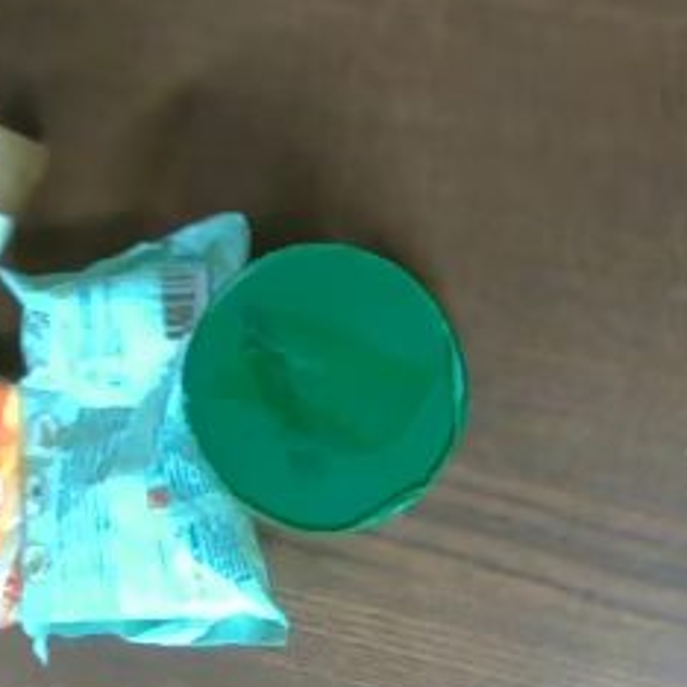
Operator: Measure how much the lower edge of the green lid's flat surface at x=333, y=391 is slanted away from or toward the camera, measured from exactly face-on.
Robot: 4° away
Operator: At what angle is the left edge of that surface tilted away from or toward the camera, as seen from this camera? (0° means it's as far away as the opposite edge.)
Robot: 7° away
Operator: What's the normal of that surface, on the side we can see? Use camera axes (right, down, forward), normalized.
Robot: x=-0.10, y=0.02, z=-0.99
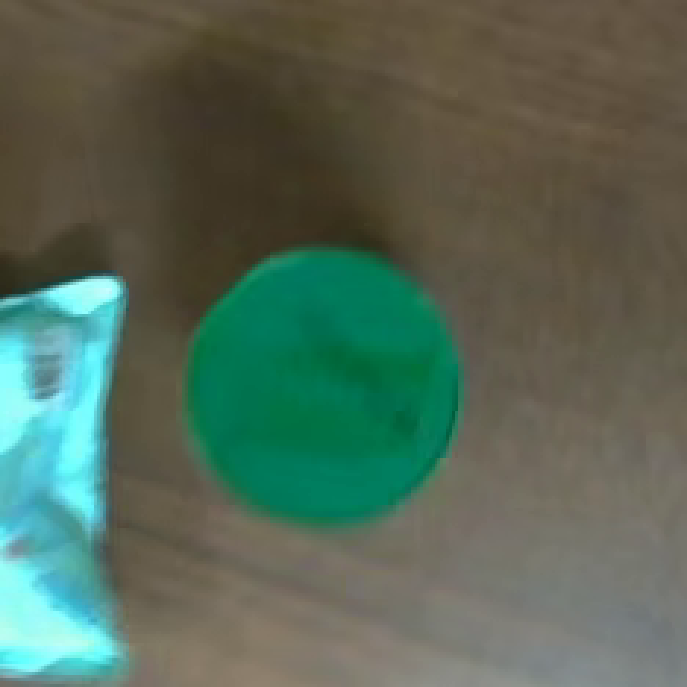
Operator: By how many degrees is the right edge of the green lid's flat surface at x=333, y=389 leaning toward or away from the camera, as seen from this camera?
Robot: 0°
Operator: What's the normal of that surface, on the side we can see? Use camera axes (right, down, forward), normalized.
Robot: x=0.02, y=0.01, z=-1.00
